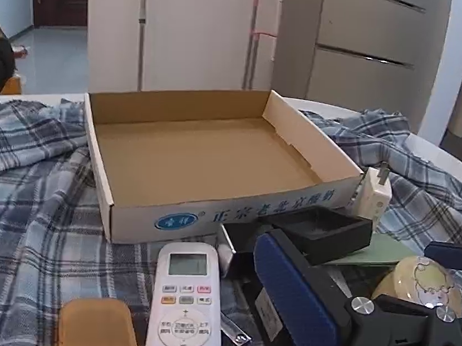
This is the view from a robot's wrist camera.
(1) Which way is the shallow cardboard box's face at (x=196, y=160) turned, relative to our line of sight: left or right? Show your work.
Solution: Normal (right, down, forward): (0.23, -0.79, -0.57)
Result: right
